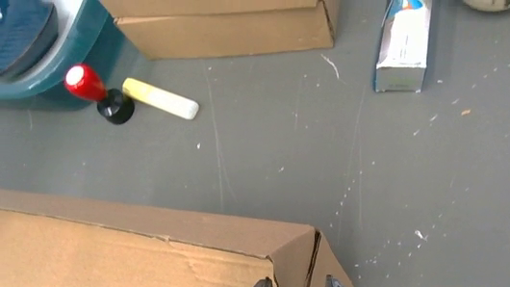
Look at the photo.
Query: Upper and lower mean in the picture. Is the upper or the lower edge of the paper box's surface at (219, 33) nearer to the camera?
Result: the upper edge
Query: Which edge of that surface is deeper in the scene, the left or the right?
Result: the left edge
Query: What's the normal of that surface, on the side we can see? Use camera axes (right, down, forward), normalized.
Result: (-0.22, 0.86, -0.46)
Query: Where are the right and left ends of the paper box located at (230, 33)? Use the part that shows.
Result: (338, 28) and (113, 39)
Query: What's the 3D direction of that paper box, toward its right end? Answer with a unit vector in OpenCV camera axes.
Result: (0.92, 0.02, -0.39)
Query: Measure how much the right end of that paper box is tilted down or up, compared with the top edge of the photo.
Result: 3° up
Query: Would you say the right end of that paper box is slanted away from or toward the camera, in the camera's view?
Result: toward the camera
